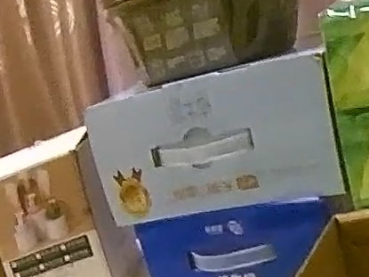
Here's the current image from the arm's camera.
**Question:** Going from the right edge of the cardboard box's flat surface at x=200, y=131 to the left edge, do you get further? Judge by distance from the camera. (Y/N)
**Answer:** Y

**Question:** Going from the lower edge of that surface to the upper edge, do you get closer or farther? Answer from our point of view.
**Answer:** Closer

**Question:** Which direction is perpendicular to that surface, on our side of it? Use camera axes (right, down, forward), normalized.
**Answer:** (-0.52, 0.30, -0.80)

